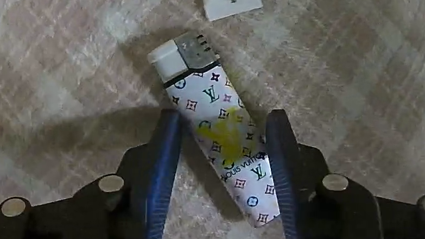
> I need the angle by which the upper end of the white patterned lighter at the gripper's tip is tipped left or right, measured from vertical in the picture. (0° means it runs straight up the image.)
29° left
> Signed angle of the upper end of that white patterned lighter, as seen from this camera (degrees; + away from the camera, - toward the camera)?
-9
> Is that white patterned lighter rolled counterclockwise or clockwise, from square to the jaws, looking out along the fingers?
counterclockwise
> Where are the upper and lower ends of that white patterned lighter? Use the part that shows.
[174, 37] and [274, 218]
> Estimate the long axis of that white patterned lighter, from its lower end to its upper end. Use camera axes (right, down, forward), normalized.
(-0.47, -0.88, -0.09)
